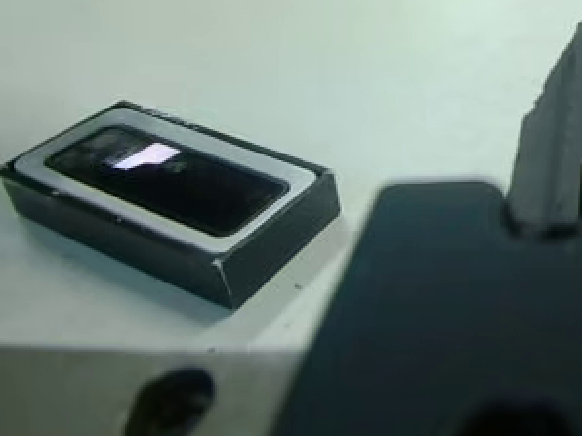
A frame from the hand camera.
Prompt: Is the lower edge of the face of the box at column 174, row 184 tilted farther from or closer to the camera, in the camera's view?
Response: closer

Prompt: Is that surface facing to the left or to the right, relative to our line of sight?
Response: left

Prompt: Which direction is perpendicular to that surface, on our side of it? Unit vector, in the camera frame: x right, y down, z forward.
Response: (-0.23, -0.70, -0.68)

